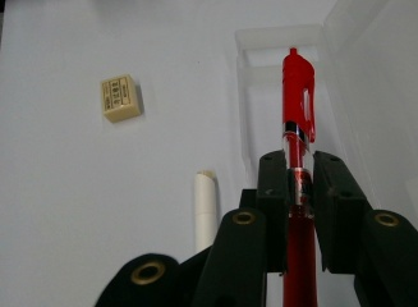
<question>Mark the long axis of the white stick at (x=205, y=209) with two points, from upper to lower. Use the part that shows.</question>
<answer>(x=204, y=170) and (x=206, y=250)</answer>
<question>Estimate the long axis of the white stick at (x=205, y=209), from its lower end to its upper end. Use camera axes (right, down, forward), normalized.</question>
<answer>[-0.03, -0.92, 0.39]</answer>
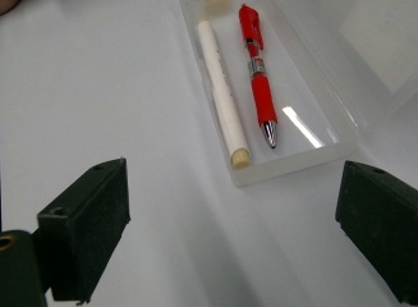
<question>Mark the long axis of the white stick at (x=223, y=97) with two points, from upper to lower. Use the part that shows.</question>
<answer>(x=202, y=20) and (x=243, y=167)</answer>
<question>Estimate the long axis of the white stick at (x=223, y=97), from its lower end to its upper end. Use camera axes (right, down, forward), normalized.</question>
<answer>[-0.16, -0.82, 0.56]</answer>
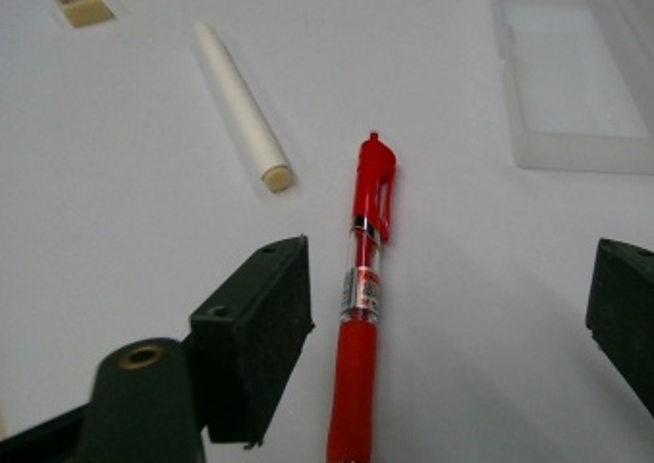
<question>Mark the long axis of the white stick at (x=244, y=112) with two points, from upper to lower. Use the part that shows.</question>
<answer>(x=198, y=23) and (x=284, y=189)</answer>
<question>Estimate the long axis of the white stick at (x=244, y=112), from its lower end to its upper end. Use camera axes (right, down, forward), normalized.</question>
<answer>[-0.37, -0.67, 0.64]</answer>
